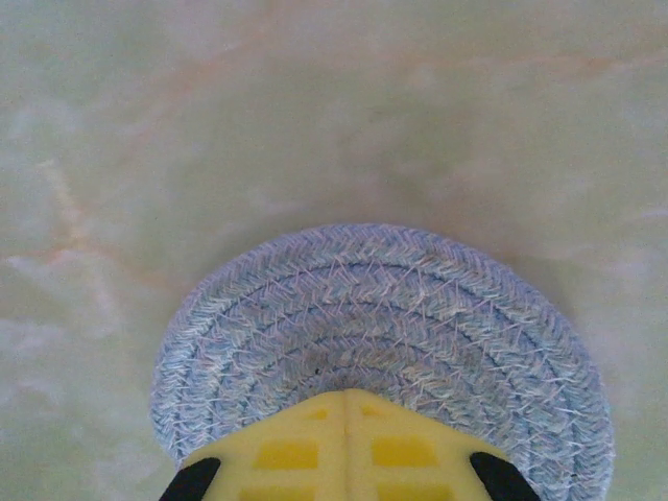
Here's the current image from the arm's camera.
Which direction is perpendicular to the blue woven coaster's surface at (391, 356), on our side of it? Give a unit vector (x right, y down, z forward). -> x=-0.13, y=0.24, z=-0.96
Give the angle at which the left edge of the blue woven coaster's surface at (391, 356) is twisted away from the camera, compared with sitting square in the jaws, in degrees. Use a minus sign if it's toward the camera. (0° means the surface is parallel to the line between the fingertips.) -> 7
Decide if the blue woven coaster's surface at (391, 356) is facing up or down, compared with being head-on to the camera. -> down
